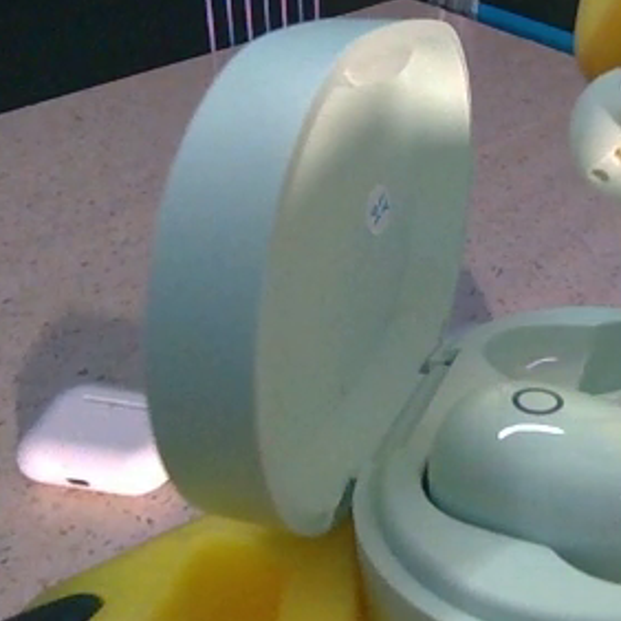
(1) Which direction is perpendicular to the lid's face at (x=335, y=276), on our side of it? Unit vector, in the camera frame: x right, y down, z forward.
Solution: [0.94, 0.11, -0.33]
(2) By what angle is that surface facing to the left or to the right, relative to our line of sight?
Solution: 72 degrees right
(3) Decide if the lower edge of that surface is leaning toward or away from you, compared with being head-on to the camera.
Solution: away
